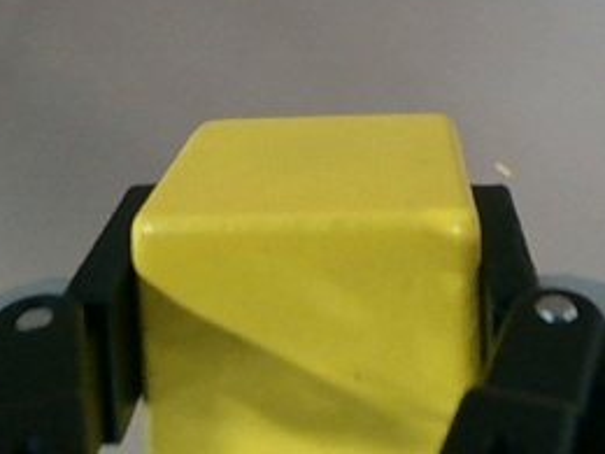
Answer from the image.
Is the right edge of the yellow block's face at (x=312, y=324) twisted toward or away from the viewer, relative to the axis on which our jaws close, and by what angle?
4 deg toward
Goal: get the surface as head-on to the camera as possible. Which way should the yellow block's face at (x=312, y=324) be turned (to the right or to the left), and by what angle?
turn it 8 deg right
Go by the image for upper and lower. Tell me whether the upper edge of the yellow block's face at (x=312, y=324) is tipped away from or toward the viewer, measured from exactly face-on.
toward
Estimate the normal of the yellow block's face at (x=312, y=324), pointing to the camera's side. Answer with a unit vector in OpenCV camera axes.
x=-0.14, y=0.38, z=-0.91
